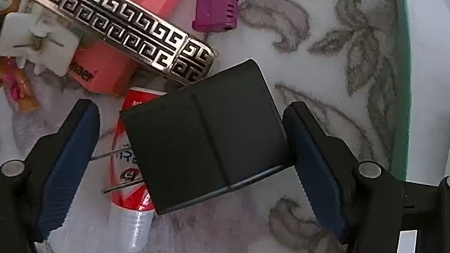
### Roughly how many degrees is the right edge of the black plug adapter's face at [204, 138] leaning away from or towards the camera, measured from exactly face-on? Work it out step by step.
Normal (right, down, forward): [0.12, -0.04, -0.99]
Result: away from the camera by 3 degrees

